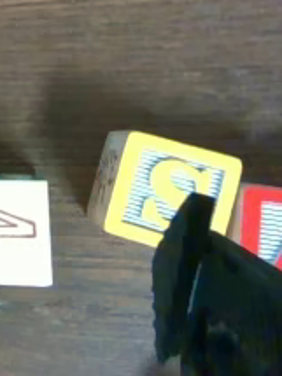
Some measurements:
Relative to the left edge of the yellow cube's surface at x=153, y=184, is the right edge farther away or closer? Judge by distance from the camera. Farther away
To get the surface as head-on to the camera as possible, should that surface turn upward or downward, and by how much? Turn it 6° upward
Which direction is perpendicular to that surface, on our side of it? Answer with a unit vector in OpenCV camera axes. [0.22, 0.11, -0.97]
